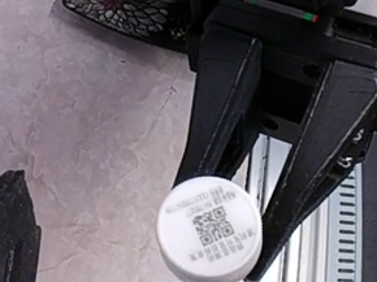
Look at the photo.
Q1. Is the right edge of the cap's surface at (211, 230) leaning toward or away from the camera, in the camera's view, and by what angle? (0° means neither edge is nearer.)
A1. 1 degree toward

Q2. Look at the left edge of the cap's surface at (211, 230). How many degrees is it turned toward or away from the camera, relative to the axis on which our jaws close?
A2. 2 degrees toward

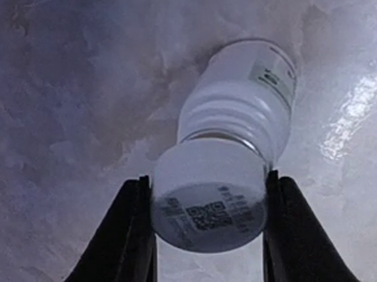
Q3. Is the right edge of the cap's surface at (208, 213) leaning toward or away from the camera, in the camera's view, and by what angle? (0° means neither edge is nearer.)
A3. 5 degrees toward

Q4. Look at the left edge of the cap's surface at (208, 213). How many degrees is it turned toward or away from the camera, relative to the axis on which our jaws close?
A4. 4 degrees away

